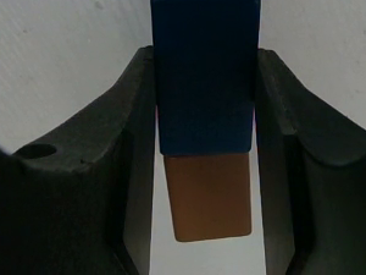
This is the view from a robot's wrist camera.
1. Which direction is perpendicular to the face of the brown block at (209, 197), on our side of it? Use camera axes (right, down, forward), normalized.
x=-0.02, y=0.65, z=-0.76
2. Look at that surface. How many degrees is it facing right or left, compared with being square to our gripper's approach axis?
2° right
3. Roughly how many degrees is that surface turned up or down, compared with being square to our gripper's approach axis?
27° up
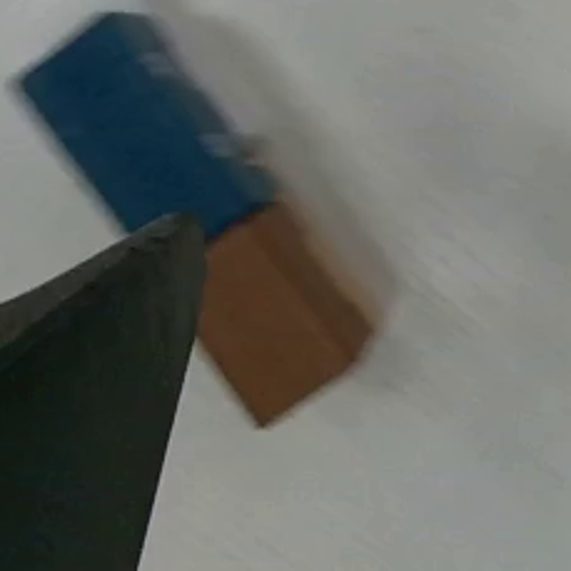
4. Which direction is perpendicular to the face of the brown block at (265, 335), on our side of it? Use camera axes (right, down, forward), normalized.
x=-0.25, y=0.21, z=-0.95
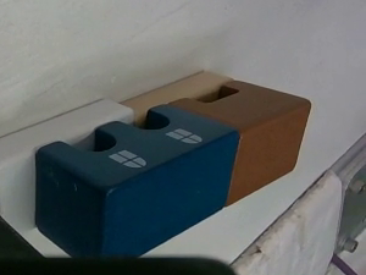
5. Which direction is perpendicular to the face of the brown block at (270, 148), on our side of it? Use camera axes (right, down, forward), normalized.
x=0.79, y=0.34, z=-0.50
